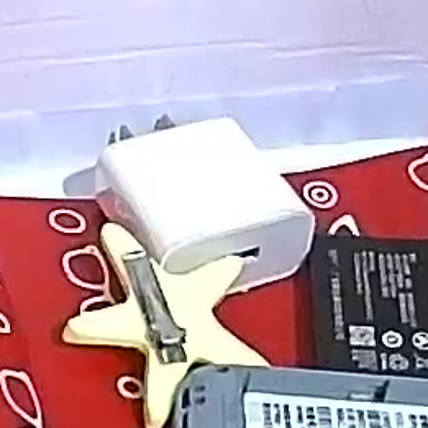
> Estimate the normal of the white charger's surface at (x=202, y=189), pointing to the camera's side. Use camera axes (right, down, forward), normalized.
x=0.10, y=-0.70, z=-0.70
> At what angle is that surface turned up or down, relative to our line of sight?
up by 46°
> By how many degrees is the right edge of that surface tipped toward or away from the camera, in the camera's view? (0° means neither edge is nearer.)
away by 7°
